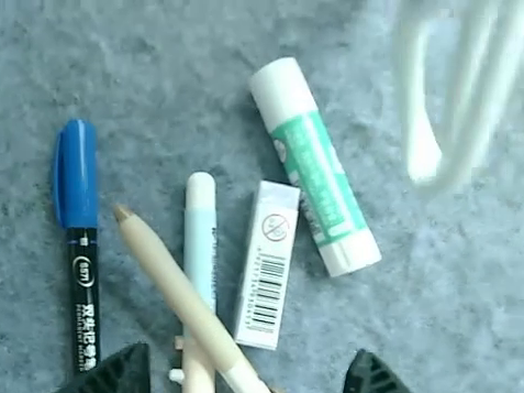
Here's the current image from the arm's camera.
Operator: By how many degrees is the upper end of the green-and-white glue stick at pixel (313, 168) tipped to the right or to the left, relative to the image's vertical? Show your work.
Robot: Ends: upper (266, 65); lower (359, 269)
Result: To the left by 24 degrees.
